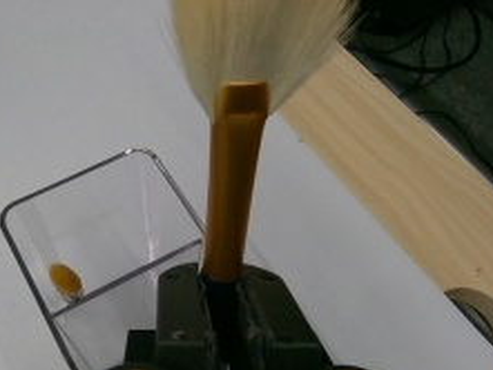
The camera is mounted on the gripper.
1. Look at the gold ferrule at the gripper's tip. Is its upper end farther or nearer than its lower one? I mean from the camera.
Nearer
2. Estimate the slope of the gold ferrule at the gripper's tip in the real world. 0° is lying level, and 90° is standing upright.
60°
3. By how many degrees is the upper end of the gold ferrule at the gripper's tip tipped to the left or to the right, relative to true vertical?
To the left by 6°
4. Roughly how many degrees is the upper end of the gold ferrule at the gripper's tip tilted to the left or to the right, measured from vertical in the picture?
To the right by 6°
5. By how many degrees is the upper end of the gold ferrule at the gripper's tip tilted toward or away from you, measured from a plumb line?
Away from me by 30°
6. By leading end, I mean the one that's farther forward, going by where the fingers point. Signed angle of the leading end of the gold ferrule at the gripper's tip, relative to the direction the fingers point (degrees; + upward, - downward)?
-73
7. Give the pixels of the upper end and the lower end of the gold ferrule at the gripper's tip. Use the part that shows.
(x=243, y=82) and (x=221, y=282)
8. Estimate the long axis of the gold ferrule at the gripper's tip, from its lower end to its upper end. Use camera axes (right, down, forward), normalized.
(0.10, -0.90, -0.42)
